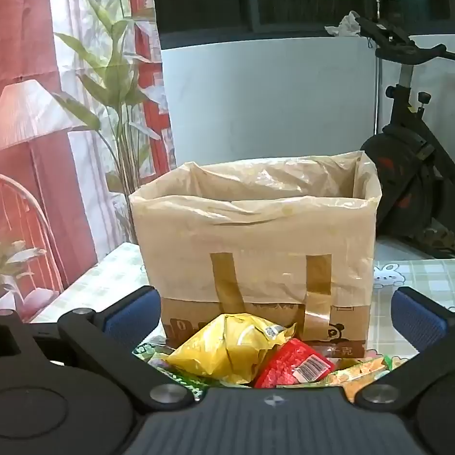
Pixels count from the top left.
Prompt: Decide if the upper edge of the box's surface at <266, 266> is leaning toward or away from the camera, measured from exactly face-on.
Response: Toward

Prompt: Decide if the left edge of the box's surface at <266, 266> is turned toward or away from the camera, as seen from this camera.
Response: Away

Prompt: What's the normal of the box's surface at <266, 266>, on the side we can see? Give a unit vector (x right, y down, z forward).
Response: x=-0.31, y=0.43, z=-0.85

